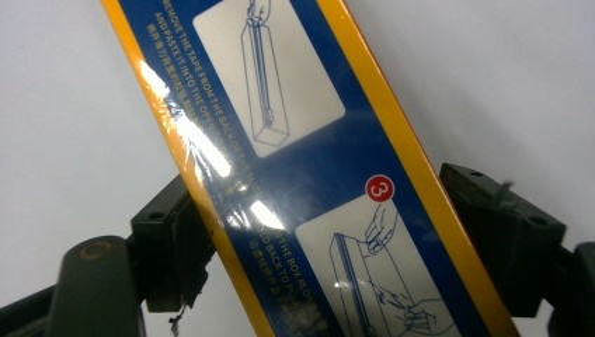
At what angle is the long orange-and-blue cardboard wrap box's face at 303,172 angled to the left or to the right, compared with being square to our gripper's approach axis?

7° to the left

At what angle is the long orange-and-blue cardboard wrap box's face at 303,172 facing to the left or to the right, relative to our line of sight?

5° to the left

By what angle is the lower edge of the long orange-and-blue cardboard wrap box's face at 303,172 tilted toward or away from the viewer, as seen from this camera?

3° away from the viewer

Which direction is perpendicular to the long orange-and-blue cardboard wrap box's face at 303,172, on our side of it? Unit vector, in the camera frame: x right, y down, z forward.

x=-0.11, y=0.04, z=-0.99

